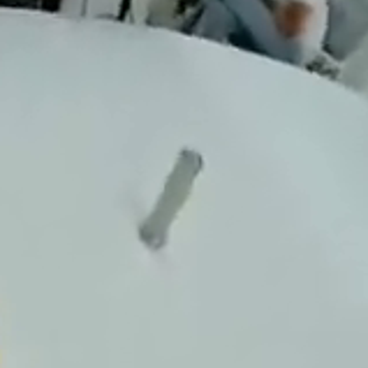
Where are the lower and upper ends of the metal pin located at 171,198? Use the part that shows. 146,244 and 195,152
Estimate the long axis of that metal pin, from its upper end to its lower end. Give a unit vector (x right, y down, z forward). [-0.43, 0.75, 0.50]
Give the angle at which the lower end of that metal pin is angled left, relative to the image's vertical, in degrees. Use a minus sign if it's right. 28
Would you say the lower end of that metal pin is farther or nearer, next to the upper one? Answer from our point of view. farther
